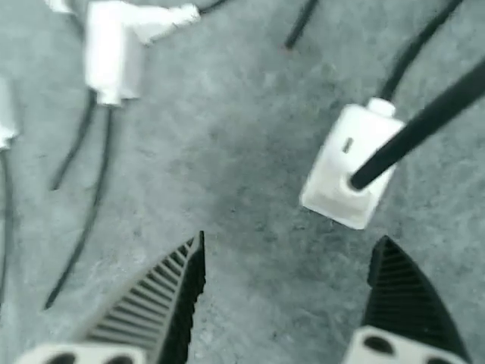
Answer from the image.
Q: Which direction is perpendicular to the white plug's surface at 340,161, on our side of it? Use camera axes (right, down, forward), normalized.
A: [-0.30, -0.06, -0.95]
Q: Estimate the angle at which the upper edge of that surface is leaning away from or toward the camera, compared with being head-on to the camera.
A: away from the camera by 7°
